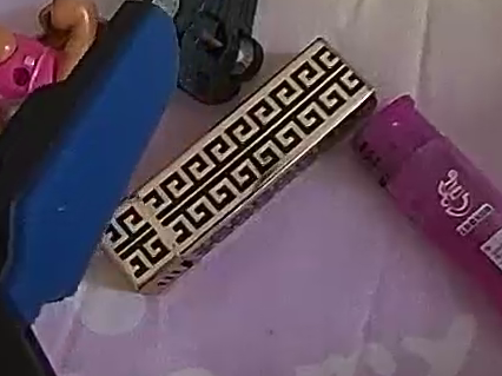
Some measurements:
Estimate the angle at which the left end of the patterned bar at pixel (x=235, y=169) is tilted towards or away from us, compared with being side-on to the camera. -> away by 2 degrees
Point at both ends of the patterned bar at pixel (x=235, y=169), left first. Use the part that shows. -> (x=119, y=268) and (x=350, y=66)
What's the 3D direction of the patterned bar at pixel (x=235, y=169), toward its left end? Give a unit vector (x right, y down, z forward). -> (-0.73, 0.68, 0.03)
